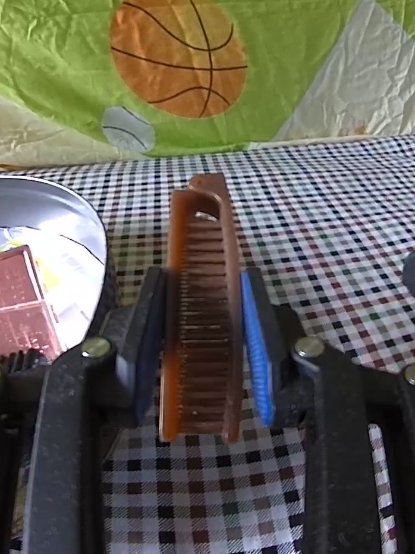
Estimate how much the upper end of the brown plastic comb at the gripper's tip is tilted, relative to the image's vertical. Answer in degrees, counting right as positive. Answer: -1
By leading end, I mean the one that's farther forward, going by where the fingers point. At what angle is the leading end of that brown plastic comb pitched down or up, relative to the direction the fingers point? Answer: 42° up.
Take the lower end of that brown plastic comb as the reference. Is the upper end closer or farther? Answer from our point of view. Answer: Farther.
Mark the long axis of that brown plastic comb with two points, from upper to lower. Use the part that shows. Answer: <202, 173> and <206, 443>
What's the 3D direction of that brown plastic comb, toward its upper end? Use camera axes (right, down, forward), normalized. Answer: (-0.02, -0.95, 0.31)
